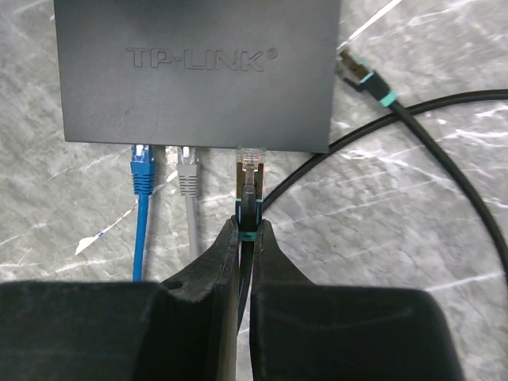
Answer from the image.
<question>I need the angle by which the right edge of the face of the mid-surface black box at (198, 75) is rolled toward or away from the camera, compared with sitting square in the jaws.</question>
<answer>Toward by 1 deg</answer>
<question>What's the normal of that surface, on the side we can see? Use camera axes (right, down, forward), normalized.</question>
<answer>(-0.05, 0.21, -0.98)</answer>
